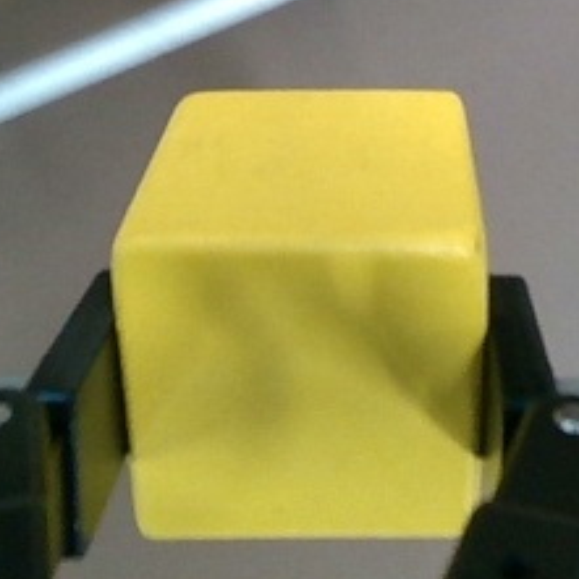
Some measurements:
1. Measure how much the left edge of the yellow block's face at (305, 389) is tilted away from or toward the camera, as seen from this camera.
away by 5°
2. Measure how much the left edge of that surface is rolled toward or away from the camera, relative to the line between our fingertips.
away by 1°
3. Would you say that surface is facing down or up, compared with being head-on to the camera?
down
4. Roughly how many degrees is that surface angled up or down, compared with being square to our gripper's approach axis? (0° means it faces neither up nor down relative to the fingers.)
down by 6°
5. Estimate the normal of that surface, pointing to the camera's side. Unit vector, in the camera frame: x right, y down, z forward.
[-0.09, 0.50, -0.86]
